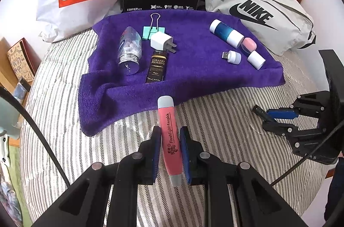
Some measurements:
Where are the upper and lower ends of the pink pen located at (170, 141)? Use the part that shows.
(163, 96) and (178, 186)
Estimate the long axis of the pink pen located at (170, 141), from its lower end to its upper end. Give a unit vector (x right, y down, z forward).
[-0.16, -0.95, 0.27]
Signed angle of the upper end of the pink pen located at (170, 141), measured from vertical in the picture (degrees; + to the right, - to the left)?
-9
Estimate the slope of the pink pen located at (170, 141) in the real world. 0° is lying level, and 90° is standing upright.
7°
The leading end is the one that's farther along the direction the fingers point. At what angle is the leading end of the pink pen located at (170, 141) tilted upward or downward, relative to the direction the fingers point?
51° upward
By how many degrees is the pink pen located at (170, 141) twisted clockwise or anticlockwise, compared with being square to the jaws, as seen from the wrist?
11° anticlockwise
